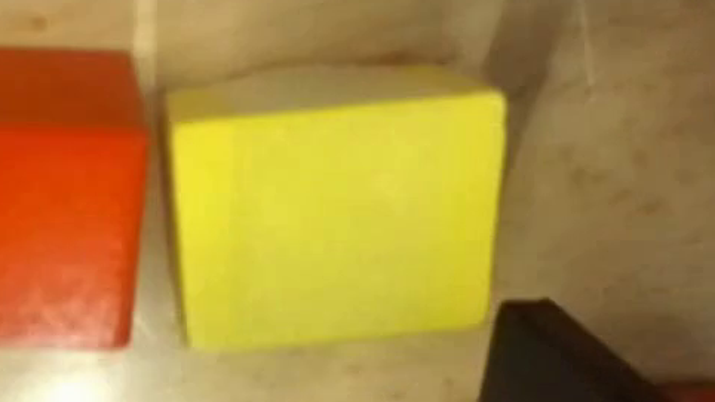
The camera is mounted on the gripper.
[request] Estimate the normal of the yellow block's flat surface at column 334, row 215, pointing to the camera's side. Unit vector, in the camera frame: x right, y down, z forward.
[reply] x=0.23, y=0.42, z=-0.87
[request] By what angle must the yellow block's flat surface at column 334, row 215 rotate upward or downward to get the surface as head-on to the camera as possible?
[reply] Turn it 27 deg upward
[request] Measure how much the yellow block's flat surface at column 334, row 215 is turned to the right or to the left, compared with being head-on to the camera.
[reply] 14 deg to the right
